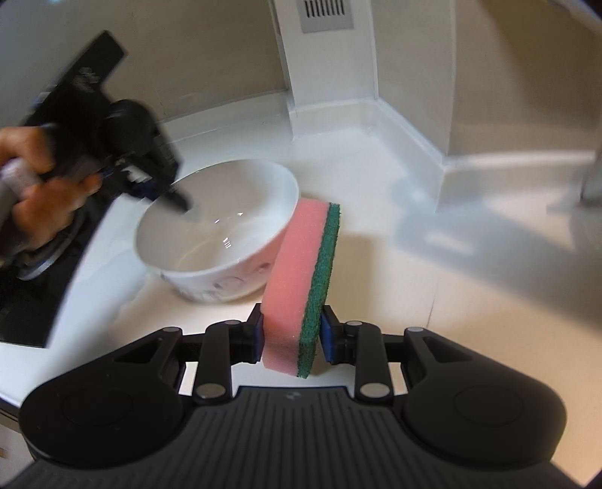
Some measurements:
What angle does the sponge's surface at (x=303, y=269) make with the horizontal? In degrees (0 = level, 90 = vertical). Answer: 6°
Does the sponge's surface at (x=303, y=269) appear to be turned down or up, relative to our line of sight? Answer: Up
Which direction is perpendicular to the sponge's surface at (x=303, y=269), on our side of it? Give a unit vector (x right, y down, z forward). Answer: (-0.04, -0.68, -0.73)
